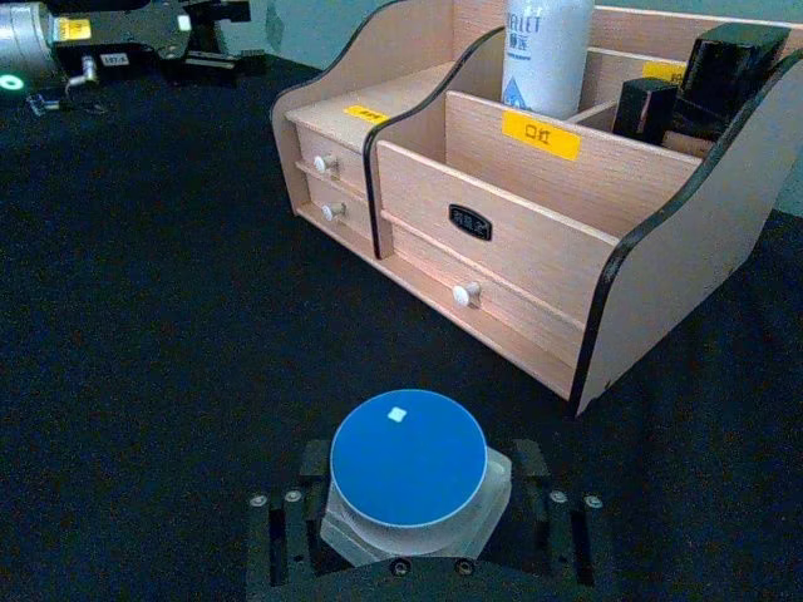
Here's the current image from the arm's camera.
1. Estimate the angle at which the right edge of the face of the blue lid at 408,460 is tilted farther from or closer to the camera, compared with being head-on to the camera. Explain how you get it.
Normal (right, down, forward): [-0.06, -0.75, -0.66]
Result: Closer by 3 deg
